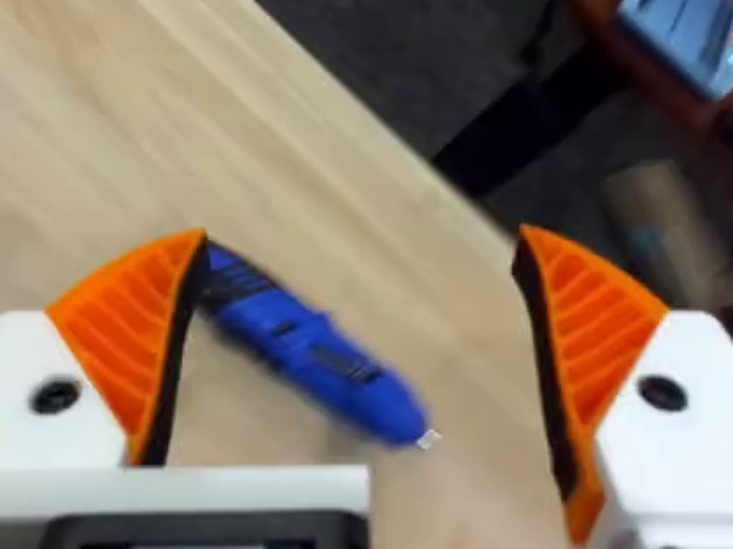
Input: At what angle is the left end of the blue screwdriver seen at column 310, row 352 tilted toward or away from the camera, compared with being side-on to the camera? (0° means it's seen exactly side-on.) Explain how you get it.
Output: Ends: left column 194, row 262; right column 431, row 446
Axis, right to left (right, down, forward): [-0.78, -0.61, -0.12]
Result: toward by 8 degrees
